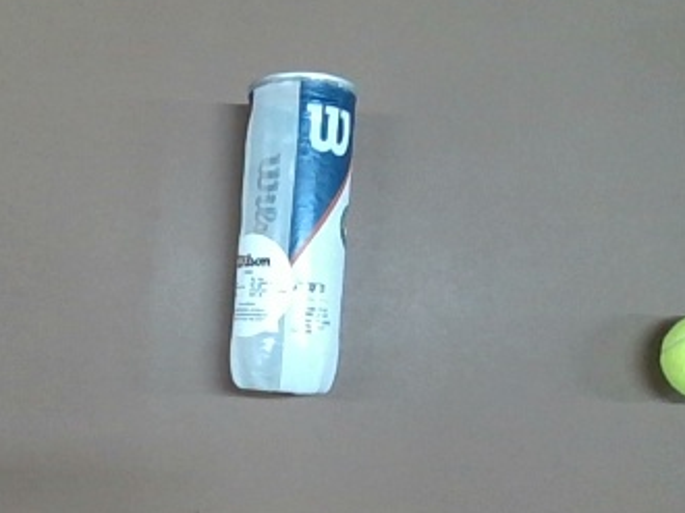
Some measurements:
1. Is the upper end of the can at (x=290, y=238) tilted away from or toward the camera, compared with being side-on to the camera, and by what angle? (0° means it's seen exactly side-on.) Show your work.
Ends: upper (x=301, y=72); lower (x=279, y=393)
Axis, lower to upper (right, down, forward): x=0.06, y=-0.99, z=0.13
Result: Away by 9°.
